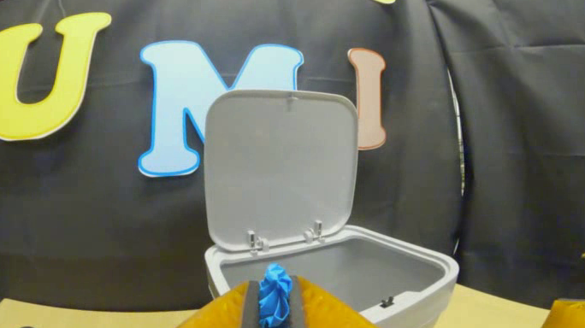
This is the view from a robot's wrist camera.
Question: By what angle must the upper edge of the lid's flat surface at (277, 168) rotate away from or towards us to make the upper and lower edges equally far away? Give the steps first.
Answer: Normal (right, down, forward): [0.48, 0.08, -0.87]
Result: turn it away from us by 6 degrees

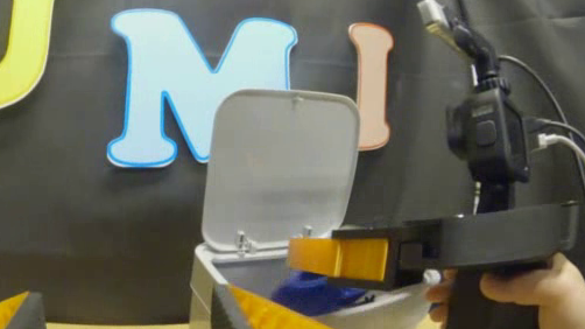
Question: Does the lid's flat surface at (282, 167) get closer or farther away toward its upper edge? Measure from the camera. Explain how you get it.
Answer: Normal (right, down, forward): [0.53, 0.15, -0.84]
Result: closer

